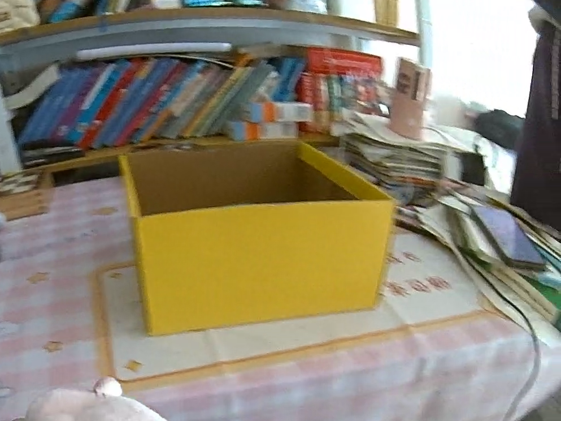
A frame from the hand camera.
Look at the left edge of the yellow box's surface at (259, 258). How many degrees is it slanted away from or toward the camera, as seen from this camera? 21° toward.
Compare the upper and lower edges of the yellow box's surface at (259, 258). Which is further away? Lower.
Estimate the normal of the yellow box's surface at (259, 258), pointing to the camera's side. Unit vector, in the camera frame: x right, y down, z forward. x=0.36, y=0.38, z=-0.85
